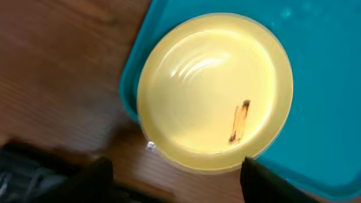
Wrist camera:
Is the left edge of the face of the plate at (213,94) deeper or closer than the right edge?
closer
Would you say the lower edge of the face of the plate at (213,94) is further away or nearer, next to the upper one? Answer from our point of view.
further away
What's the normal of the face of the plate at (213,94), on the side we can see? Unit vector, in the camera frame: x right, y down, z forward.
(0.11, 0.30, -0.95)
